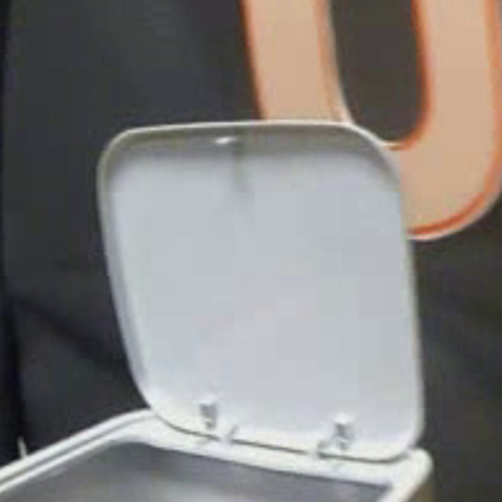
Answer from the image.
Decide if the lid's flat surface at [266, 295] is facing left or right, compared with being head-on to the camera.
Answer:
Left
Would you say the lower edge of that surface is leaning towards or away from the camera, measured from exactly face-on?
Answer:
Away
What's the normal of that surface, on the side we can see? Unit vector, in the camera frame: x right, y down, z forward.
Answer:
x=-0.51, y=0.21, z=-0.84
